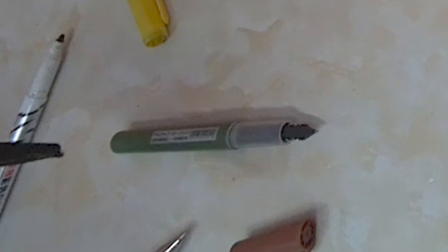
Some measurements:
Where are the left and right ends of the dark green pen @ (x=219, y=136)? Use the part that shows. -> (x=110, y=144) and (x=315, y=129)
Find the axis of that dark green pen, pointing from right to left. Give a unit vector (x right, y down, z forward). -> [-0.71, -0.01, 0.70]
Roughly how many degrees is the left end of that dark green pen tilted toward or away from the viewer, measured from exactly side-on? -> Away from the viewer by 46°
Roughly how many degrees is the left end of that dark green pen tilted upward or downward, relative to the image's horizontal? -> Downward by 4°
